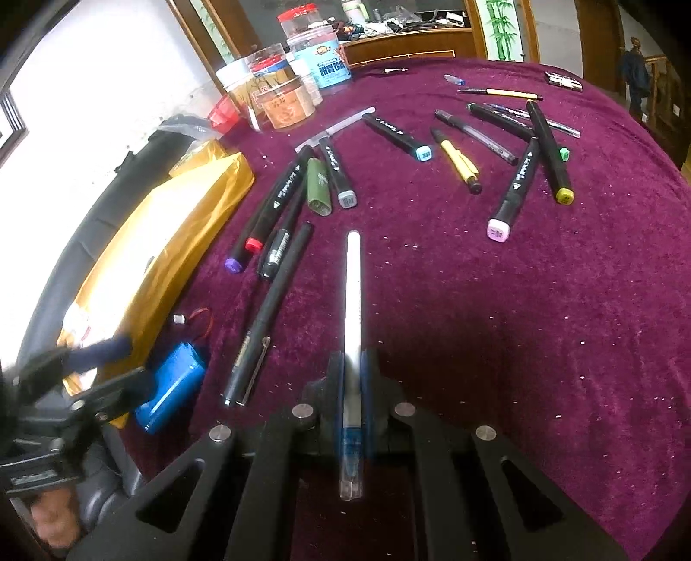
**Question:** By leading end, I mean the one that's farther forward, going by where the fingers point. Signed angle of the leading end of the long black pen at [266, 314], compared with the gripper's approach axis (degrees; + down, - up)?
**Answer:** -45

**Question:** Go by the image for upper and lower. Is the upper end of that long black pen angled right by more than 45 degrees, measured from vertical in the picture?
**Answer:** no

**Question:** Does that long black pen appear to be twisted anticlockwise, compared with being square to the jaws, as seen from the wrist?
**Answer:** no

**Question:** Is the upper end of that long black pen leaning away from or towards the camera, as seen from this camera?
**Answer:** away from the camera

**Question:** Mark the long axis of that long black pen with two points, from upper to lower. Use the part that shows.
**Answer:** [308, 222] and [231, 408]

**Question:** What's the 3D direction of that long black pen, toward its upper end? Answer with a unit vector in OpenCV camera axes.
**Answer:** [0.25, -0.81, 0.52]

